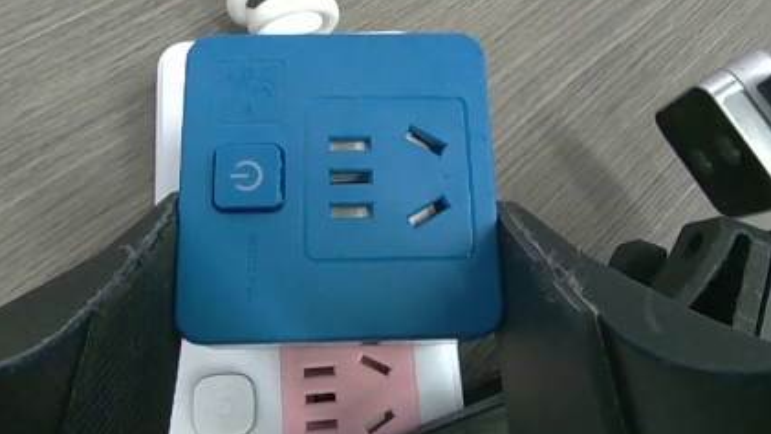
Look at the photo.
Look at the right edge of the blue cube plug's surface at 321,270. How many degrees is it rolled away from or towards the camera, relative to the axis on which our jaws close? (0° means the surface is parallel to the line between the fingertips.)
2 deg away

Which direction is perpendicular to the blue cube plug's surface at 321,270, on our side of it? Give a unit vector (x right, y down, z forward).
[0.08, -0.16, -0.98]

